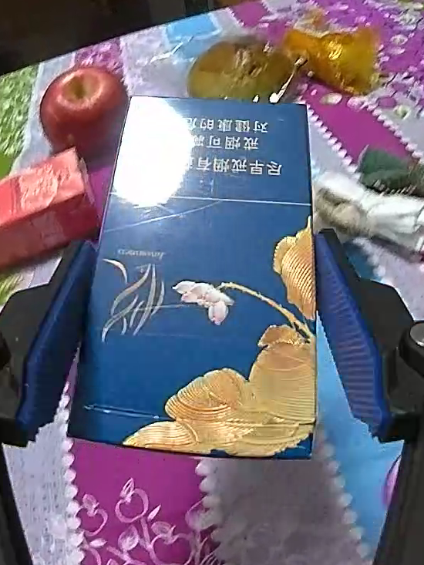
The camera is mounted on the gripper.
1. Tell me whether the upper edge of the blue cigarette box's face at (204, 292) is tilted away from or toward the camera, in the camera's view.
Away from the camera.
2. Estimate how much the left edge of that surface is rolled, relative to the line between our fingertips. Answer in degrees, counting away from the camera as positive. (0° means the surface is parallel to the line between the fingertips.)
2
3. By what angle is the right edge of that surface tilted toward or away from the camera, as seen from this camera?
Toward the camera by 2 degrees.
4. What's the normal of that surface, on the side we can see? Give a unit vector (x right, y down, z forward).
(-0.01, -0.32, -0.95)
